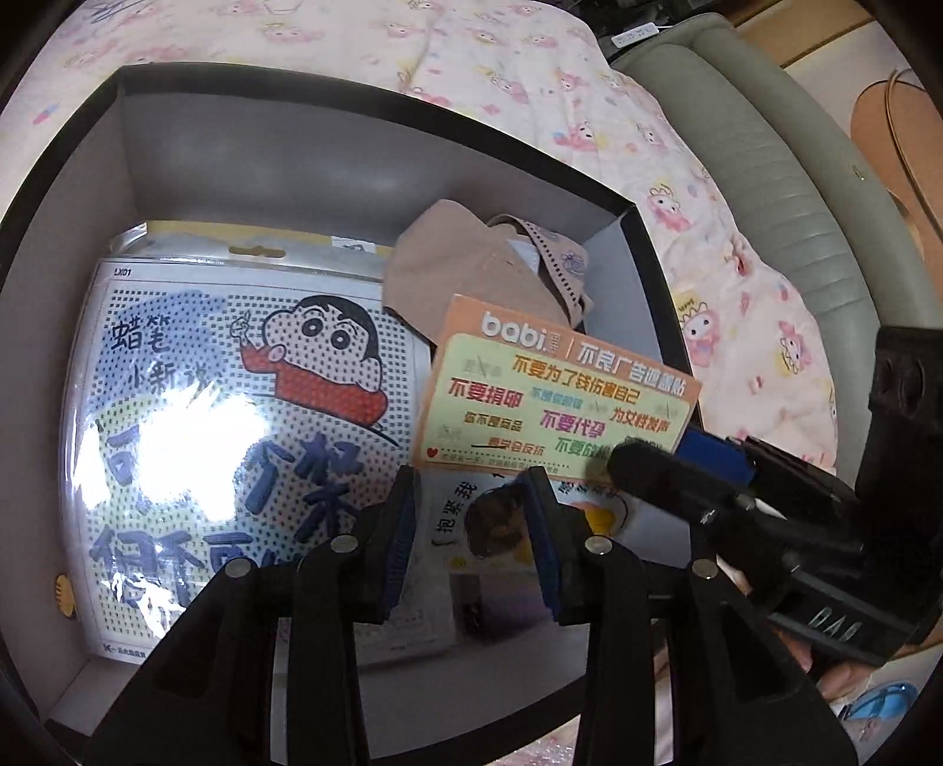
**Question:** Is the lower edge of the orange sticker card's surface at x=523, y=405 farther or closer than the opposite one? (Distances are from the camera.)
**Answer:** farther

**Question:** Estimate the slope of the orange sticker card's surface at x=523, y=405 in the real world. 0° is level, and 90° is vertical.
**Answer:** 37°

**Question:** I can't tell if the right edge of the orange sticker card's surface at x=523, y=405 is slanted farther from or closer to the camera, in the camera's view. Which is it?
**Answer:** farther from the camera

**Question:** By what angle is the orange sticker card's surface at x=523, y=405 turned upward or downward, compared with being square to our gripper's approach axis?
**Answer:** downward by 5°

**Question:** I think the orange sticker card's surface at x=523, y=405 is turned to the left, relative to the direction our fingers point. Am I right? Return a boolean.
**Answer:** false

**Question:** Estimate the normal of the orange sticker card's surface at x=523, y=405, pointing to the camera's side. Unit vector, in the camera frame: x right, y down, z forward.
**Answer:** (0.22, 0.33, -0.92)

